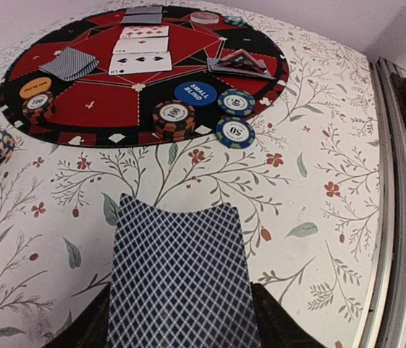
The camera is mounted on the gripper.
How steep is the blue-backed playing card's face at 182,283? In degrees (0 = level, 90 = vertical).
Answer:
13°.
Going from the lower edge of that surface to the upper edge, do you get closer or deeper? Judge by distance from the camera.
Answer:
Deeper.
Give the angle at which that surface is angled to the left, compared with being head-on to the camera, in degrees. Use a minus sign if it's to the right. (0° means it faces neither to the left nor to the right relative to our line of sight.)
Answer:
-2
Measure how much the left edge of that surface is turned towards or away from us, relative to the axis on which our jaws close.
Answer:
Towards us by 3°.
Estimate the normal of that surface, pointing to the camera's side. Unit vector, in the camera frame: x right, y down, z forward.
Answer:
(0.10, -0.76, -0.65)
